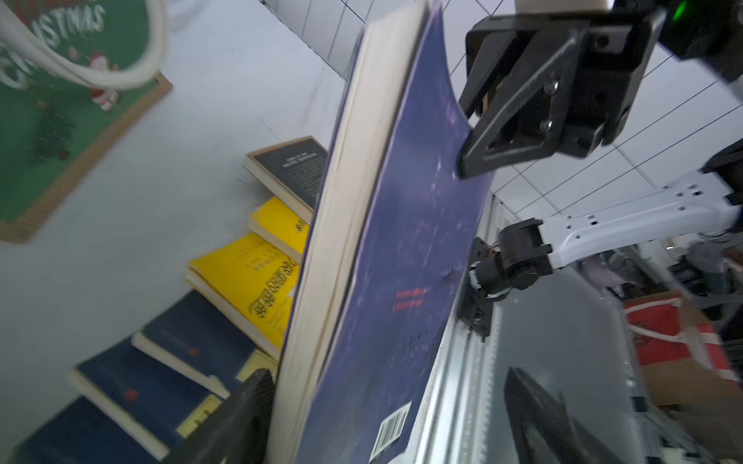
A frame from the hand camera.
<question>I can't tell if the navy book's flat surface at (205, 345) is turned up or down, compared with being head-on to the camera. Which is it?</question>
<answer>up</answer>
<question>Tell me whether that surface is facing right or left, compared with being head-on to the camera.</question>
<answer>right</answer>
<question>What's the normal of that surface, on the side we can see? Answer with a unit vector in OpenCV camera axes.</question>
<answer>(0.61, -0.60, -0.52)</answer>
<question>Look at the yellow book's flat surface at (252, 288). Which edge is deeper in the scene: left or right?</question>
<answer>the right edge</answer>
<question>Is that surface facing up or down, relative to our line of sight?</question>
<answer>up</answer>
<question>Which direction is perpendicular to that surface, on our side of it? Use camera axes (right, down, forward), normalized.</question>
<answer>(0.61, -0.63, -0.49)</answer>
